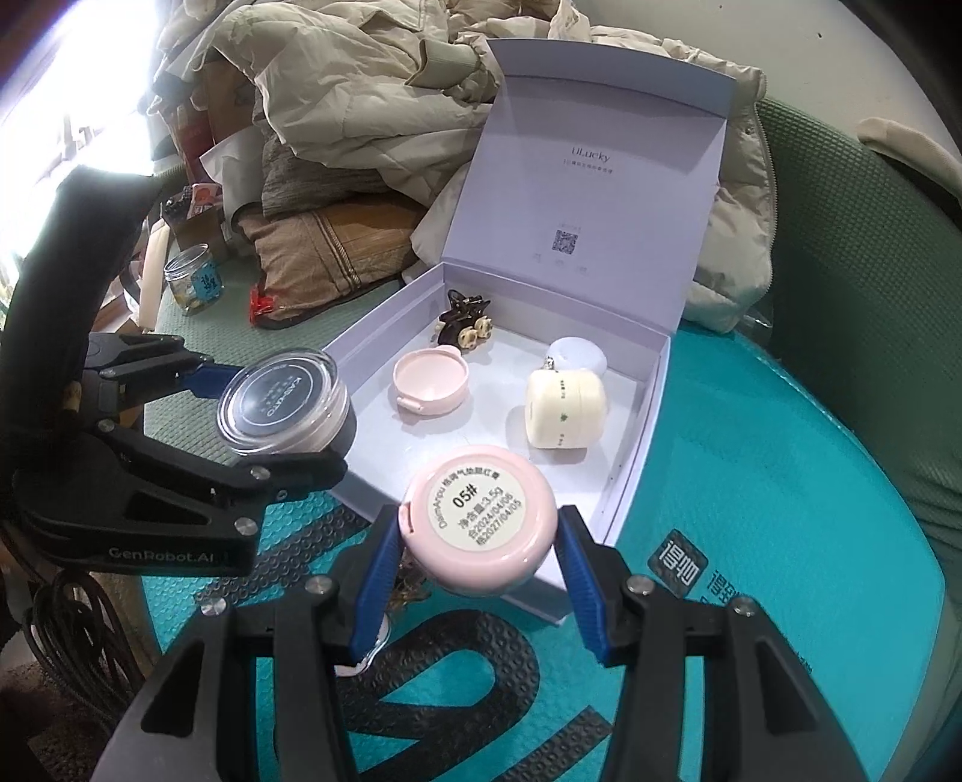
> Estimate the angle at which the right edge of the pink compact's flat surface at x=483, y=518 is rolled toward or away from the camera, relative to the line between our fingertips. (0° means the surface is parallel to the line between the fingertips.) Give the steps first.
Normal (right, down, forward): (-0.02, -0.67, -0.74)
Line between the fingertips: (1.00, 0.00, 0.01)
Result: 2° toward
